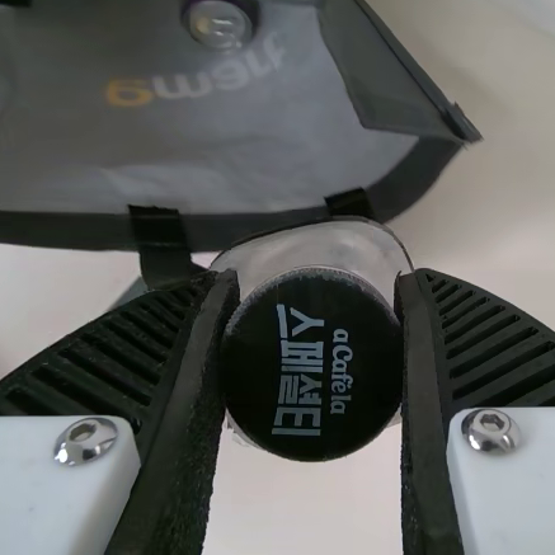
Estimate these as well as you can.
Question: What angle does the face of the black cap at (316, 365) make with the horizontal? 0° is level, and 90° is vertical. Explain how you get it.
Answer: Normal (right, down, forward): x=-0.14, y=0.14, z=-0.98
Up: x=-0.24, y=-0.21, z=-0.95
Result: 22 deg.

